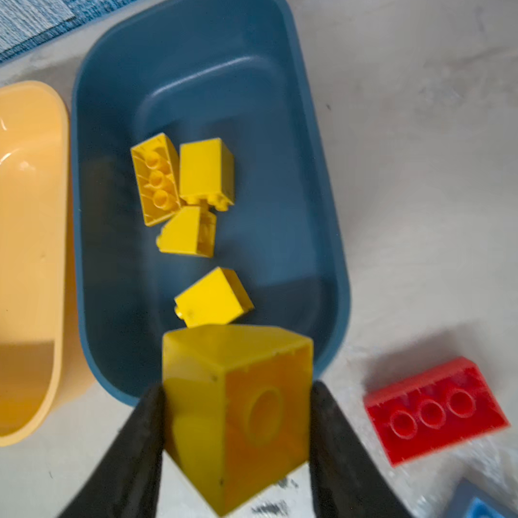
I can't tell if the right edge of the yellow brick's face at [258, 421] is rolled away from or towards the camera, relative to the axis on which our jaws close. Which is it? Away
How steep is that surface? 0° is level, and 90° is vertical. 52 degrees
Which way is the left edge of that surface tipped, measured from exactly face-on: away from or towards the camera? Towards
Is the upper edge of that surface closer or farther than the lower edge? Closer
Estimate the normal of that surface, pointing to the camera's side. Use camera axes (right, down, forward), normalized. (0.63, 0.08, -0.78)
